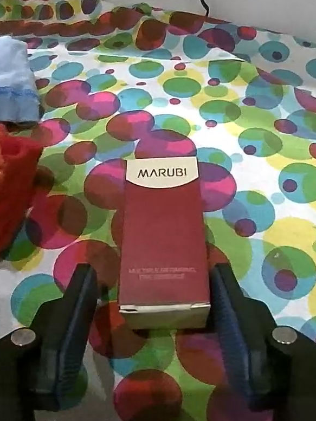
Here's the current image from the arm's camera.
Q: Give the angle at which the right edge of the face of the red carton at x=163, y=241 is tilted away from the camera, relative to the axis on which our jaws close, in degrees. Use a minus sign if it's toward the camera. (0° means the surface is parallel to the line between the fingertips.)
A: -3
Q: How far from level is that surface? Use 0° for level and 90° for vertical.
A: 2°.
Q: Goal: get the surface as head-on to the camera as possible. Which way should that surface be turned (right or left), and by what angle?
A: Turn it 2° right.
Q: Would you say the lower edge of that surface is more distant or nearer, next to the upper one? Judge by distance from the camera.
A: Nearer.
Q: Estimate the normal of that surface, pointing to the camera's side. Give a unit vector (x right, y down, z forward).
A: (-0.04, -0.53, -0.84)
